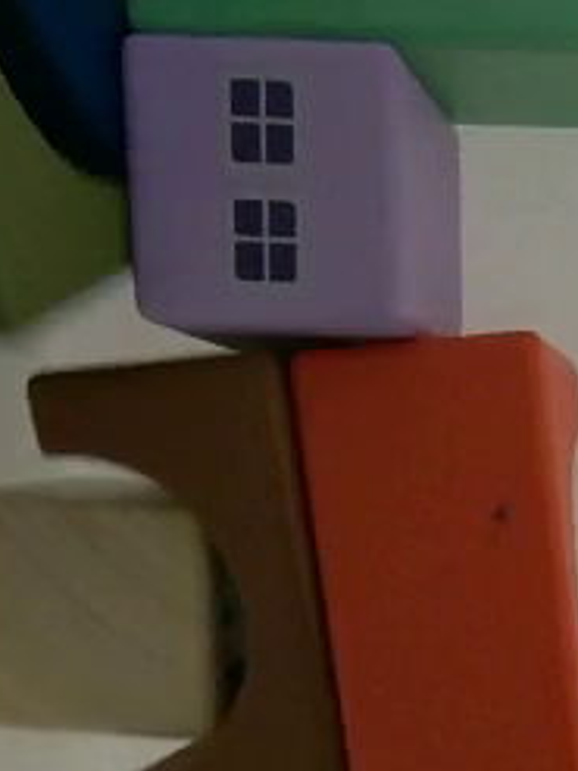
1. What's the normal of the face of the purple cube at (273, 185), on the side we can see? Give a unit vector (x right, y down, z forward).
x=-0.32, y=-0.05, z=-0.95
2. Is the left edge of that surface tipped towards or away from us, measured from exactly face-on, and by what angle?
19° away.
